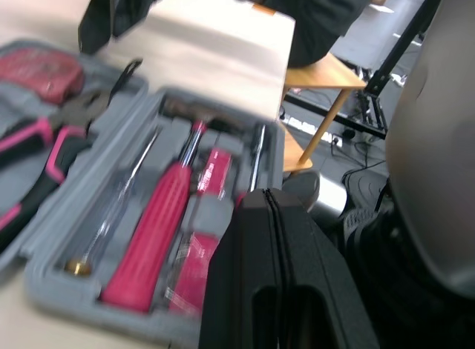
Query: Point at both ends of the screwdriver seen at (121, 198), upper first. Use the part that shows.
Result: (156, 128) and (81, 277)
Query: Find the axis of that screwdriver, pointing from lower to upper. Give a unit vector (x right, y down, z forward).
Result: x=0.09, y=-0.68, z=0.72
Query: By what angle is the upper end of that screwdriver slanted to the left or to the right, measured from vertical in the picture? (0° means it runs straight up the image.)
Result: Right by 27°.
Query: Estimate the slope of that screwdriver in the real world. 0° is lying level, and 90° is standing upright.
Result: 0°.
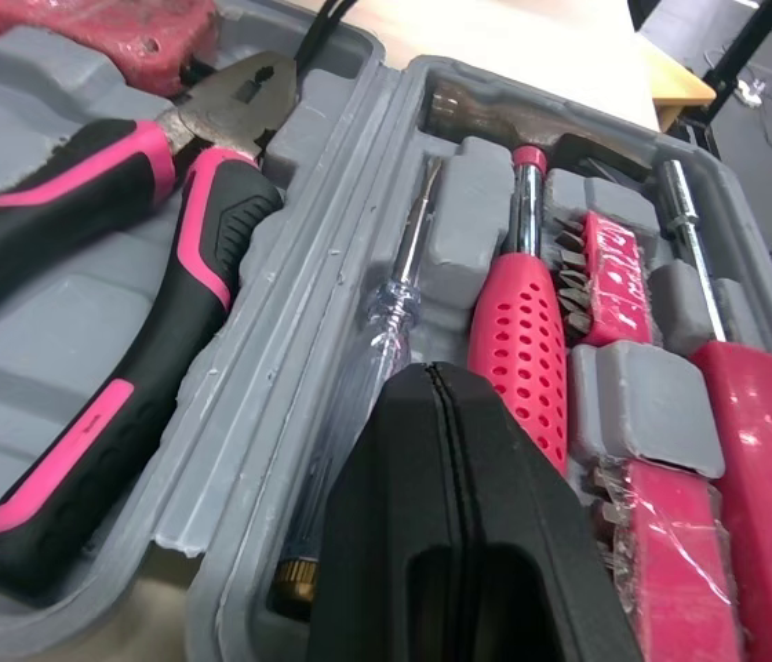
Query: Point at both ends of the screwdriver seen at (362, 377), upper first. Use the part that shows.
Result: (447, 161) and (270, 609)
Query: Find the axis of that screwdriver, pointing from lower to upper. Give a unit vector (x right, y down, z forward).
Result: x=0.29, y=-0.74, z=0.60
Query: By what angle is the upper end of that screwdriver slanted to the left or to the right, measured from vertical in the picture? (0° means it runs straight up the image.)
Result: Right by 22°.
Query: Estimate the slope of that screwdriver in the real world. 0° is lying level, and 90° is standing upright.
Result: 5°.
